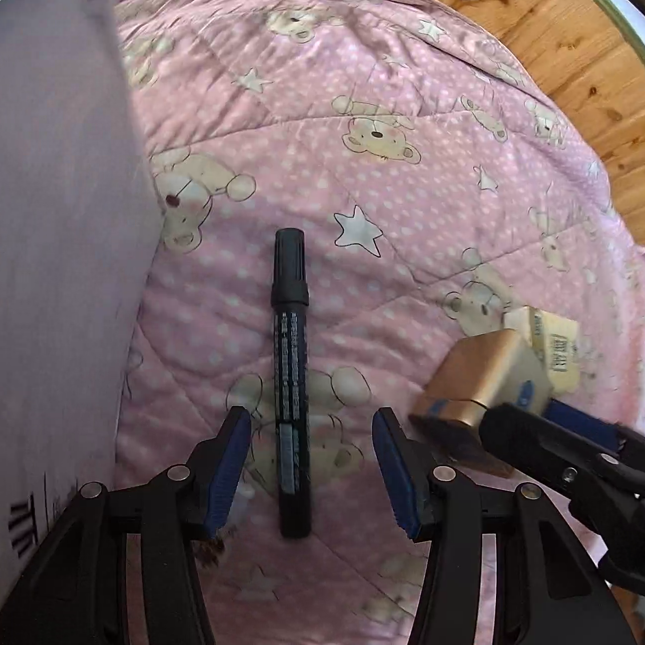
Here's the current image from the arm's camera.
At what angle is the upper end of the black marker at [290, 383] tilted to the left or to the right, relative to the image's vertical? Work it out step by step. Ends: upper [289, 228]; lower [295, 538]
Result: Left by 1 degree.
